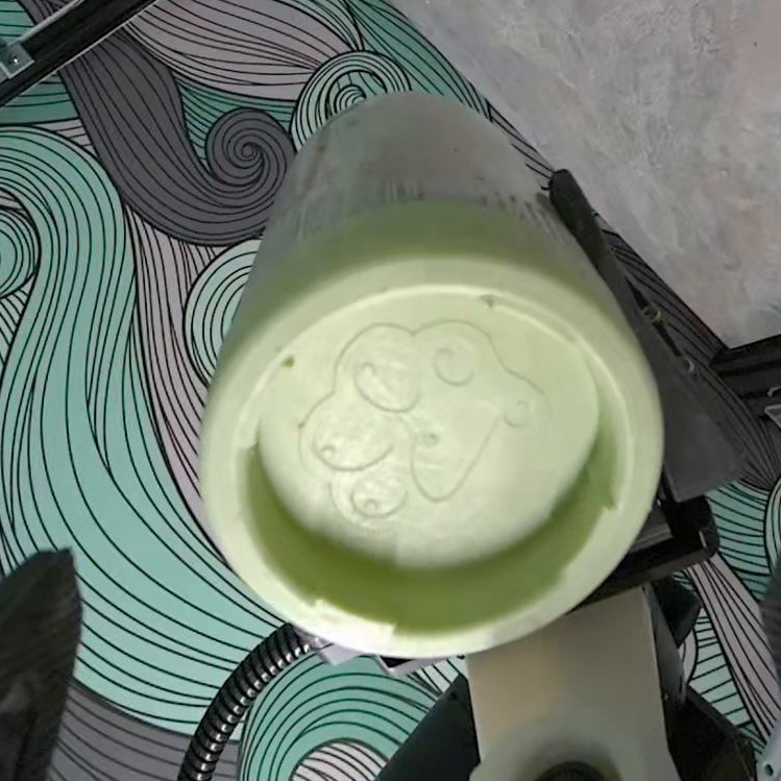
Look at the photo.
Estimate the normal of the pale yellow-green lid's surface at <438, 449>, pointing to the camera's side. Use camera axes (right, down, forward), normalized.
x=0.04, y=0.55, z=-0.83

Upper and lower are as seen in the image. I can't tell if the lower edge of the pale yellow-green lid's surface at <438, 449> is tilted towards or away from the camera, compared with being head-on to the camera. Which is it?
Away from the camera

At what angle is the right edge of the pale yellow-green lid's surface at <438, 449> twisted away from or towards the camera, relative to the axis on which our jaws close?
Away from the camera by 4 degrees

